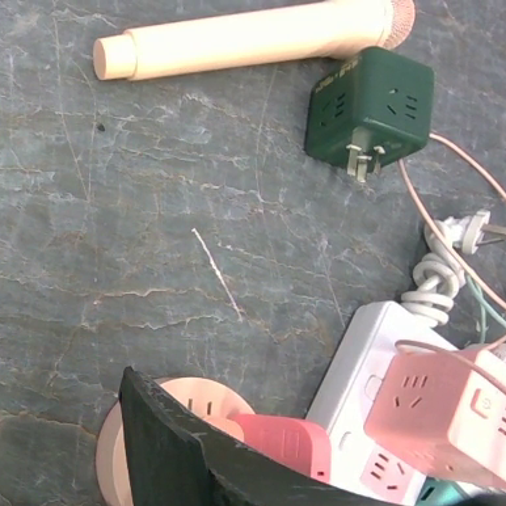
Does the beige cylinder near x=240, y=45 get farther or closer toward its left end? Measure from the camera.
closer
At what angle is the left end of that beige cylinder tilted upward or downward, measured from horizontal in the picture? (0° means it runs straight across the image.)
down by 5 degrees
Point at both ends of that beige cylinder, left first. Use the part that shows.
x=93, y=58 and x=412, y=30
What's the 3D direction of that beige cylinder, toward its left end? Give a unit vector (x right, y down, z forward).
x=-0.83, y=0.14, z=-0.54
